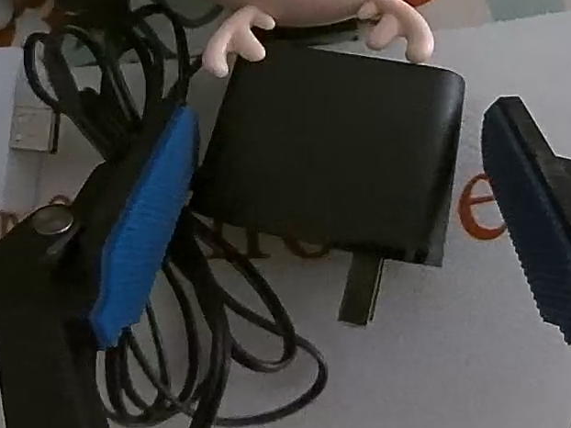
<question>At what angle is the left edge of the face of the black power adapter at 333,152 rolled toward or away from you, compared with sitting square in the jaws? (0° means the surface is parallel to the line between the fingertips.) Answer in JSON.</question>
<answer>{"direction": "away", "degrees": 6}</answer>
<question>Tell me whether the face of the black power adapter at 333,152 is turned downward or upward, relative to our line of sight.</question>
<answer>up</answer>
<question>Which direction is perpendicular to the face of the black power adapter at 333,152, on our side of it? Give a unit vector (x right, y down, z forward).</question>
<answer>(-0.18, -0.10, -0.98)</answer>
